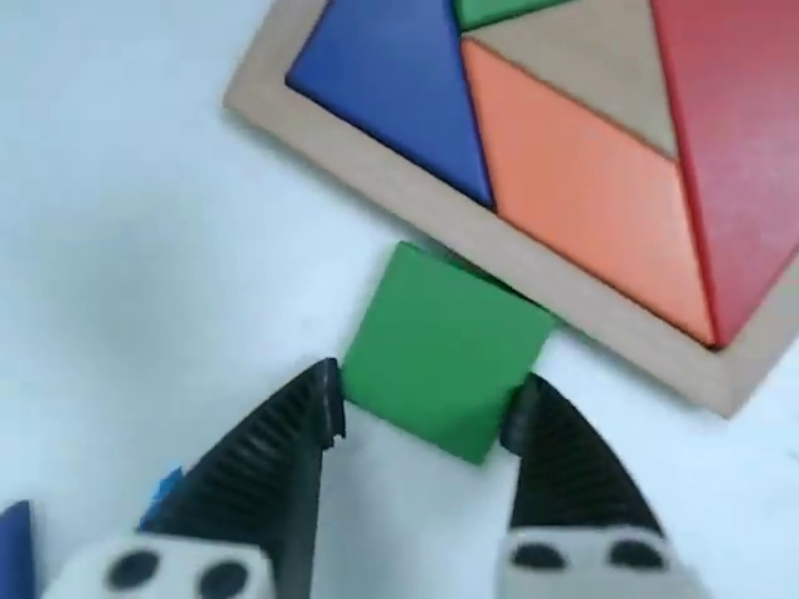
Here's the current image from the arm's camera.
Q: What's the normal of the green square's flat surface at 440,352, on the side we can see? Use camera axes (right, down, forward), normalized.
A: x=-0.14, y=0.14, z=-0.98
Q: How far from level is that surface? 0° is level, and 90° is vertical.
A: 4 deg.
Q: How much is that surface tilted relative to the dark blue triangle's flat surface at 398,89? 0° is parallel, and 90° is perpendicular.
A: 3 deg.
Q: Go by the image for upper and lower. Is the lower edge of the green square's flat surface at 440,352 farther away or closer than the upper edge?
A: Farther away.
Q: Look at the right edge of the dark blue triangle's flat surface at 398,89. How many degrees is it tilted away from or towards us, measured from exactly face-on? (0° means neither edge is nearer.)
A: Towards by 6 deg.
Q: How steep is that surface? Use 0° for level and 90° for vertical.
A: 1 deg.
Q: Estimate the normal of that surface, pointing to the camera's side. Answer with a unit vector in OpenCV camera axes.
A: x=-0.09, y=0.13, z=-0.99
